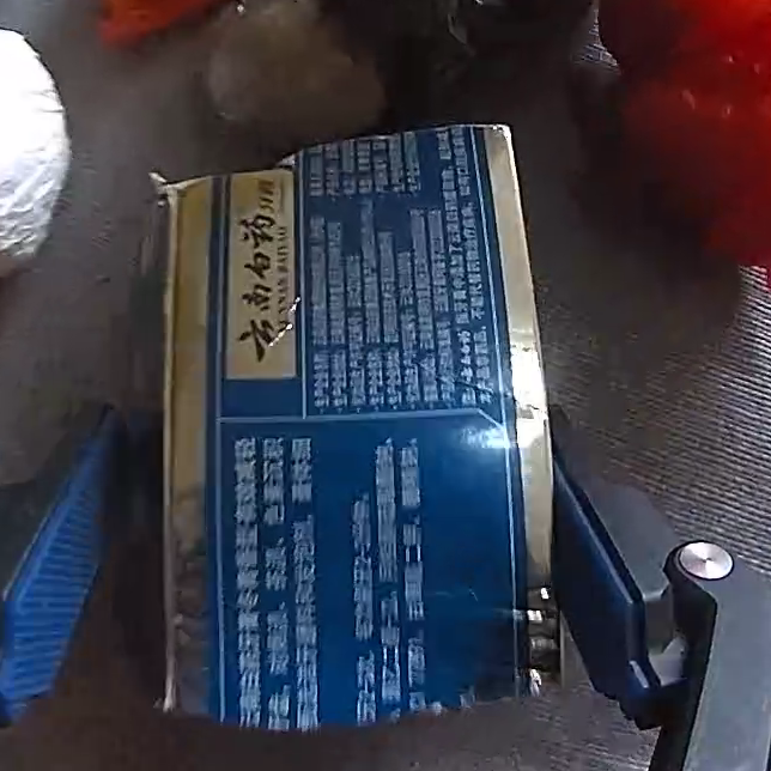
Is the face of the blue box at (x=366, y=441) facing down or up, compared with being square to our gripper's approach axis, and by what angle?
up by 38 degrees
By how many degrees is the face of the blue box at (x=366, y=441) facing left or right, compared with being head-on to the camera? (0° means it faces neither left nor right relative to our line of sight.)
left by 5 degrees
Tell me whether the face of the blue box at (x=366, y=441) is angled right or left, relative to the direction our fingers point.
left
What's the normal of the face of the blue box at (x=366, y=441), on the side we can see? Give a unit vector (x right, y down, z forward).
x=-0.06, y=-0.17, z=-0.98
